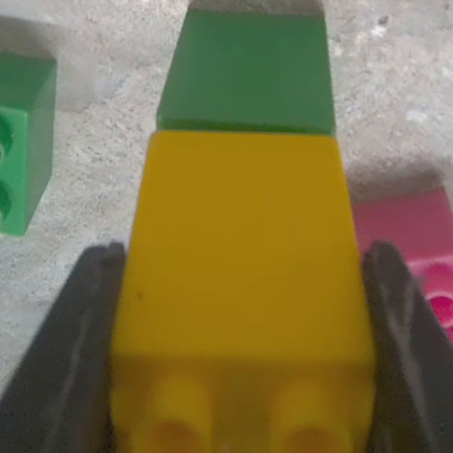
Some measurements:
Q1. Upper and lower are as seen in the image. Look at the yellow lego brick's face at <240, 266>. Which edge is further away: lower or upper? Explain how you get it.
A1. Normal (right, down, forward): x=0.02, y=-0.69, z=-0.72
Result: The upper edge

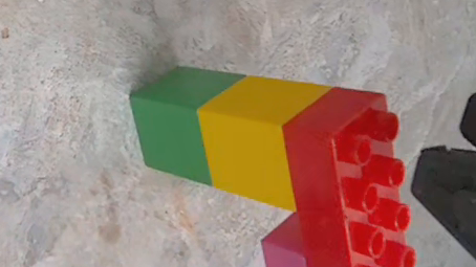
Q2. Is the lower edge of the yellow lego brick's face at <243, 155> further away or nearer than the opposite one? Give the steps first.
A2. Normal (right, down, forward): x=-0.56, y=0.41, z=-0.72
Result: Further away

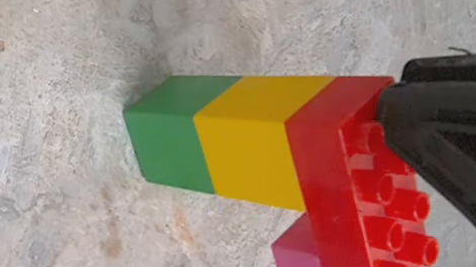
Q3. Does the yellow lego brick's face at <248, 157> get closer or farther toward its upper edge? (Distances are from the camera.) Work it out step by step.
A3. Normal (right, down, forward): x=-0.55, y=0.44, z=-0.71
Result: Closer

